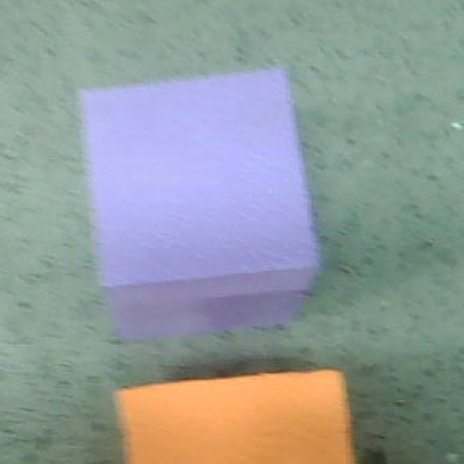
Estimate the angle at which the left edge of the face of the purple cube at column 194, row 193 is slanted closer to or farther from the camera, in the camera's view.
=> 0 degrees
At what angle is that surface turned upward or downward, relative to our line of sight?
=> upward by 24 degrees
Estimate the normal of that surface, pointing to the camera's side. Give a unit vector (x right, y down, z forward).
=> [0.05, -0.36, -0.93]
